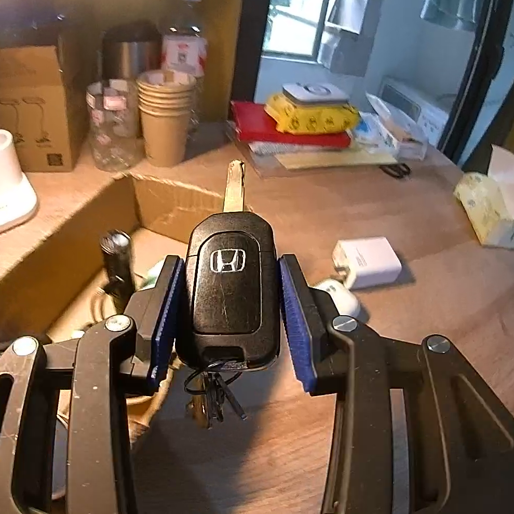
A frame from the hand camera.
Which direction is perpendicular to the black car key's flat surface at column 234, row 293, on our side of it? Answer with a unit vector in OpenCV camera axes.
[0.01, -0.47, -0.88]
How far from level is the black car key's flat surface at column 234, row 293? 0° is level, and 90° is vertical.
15°.
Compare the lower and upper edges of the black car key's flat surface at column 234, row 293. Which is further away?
The upper edge.
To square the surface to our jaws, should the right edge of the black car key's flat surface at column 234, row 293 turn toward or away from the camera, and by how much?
Turn it 4° away from the camera.
